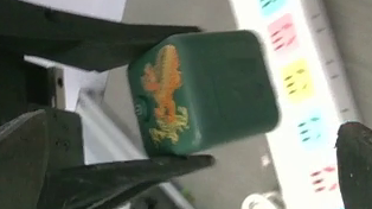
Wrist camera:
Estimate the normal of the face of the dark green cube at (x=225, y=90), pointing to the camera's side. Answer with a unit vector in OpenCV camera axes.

(0.57, -0.20, -0.80)

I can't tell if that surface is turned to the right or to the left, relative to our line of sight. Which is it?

Right.

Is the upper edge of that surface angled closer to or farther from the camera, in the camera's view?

Farther.

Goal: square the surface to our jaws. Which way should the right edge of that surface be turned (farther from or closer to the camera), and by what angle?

Turn it 36 degrees closer to the camera.

